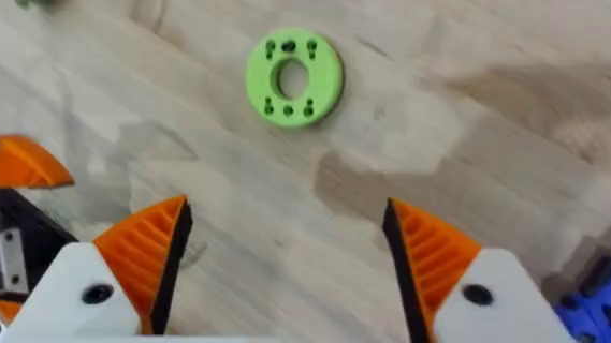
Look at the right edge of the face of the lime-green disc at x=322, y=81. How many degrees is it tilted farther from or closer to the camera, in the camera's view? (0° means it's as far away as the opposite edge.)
closer by 14°
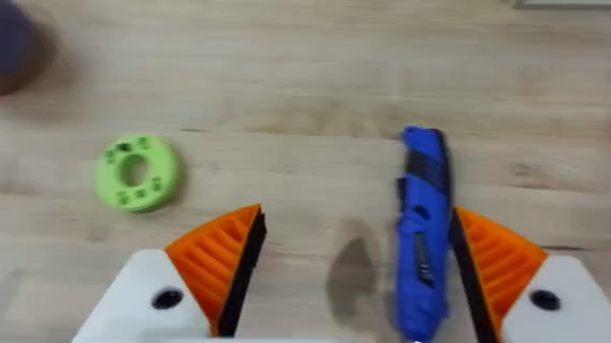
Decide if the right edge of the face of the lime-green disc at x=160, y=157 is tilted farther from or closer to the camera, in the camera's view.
closer
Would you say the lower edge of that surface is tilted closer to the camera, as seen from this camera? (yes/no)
yes
